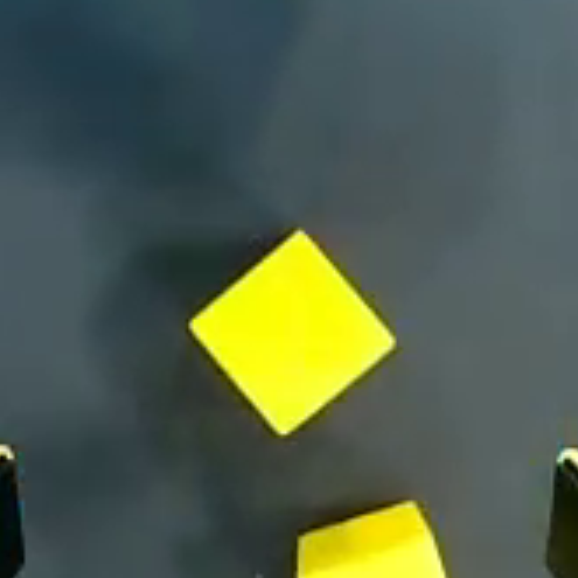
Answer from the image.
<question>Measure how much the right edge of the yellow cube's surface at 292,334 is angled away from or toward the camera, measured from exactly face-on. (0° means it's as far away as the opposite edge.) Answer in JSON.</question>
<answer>{"direction": "toward", "degrees": 2}</answer>
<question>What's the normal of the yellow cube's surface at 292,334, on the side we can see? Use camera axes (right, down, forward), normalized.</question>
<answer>x=-0.04, y=-0.01, z=-1.00</answer>
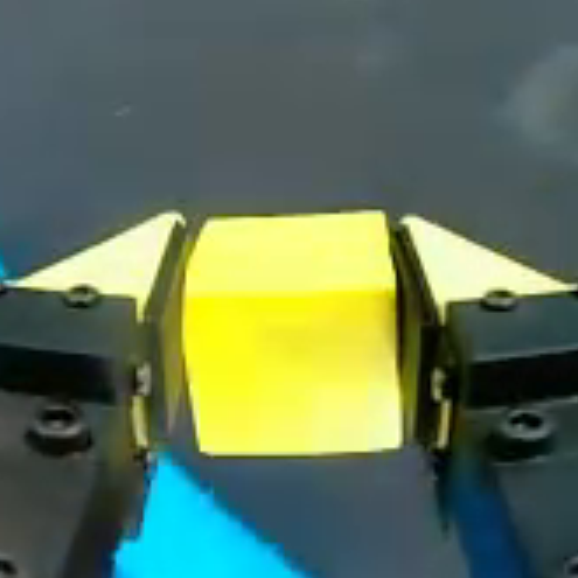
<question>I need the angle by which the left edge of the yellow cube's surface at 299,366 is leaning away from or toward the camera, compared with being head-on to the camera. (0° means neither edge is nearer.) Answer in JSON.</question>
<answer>{"direction": "away", "degrees": 3}</answer>
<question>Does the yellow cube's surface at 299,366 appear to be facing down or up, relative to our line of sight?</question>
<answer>down</answer>
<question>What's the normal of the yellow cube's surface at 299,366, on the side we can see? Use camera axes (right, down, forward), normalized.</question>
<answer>x=-0.06, y=0.48, z=-0.87</answer>
